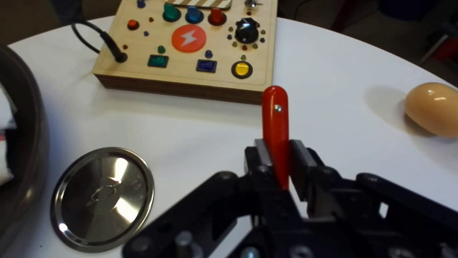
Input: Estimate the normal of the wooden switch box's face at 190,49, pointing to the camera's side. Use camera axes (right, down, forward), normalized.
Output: [-0.01, -0.40, -0.92]
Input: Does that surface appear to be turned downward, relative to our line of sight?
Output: no
